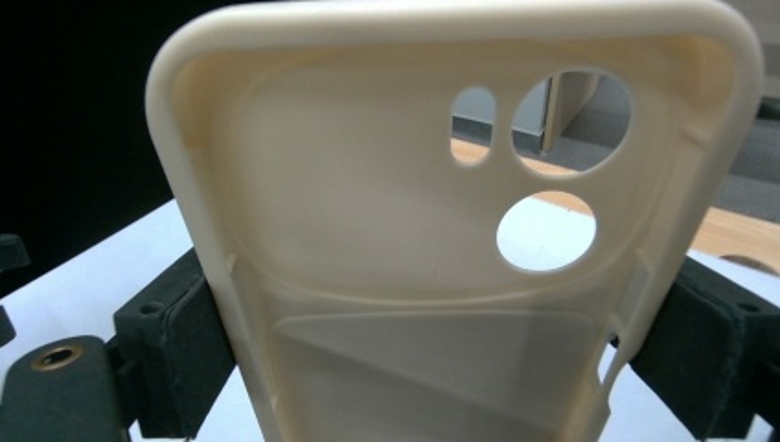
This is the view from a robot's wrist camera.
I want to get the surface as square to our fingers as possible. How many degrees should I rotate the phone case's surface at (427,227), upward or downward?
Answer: turn it 10 degrees upward
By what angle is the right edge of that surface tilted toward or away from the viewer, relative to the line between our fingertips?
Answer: 1 degree toward the viewer
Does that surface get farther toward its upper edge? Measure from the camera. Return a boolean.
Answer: false
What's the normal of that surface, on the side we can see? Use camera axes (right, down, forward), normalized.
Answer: [-0.01, 0.47, -0.88]
